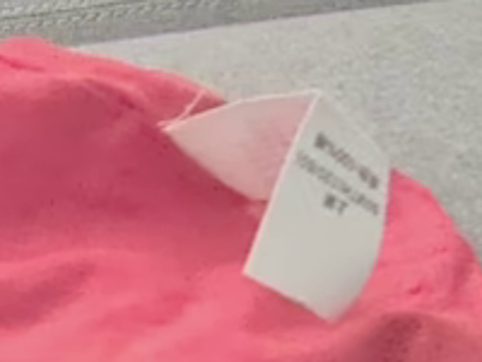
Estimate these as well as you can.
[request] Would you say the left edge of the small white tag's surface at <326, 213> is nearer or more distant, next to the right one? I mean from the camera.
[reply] Nearer.
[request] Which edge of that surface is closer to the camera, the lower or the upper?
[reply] Lower.
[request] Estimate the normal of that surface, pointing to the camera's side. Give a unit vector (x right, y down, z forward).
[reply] x=0.70, y=-0.24, z=-0.68
